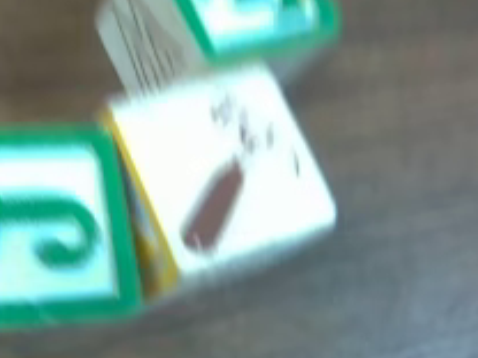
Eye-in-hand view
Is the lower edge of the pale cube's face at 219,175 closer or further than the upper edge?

closer

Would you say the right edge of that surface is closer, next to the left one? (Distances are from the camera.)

no

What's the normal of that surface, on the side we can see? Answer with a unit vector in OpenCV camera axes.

x=0.41, y=-0.33, z=-0.85

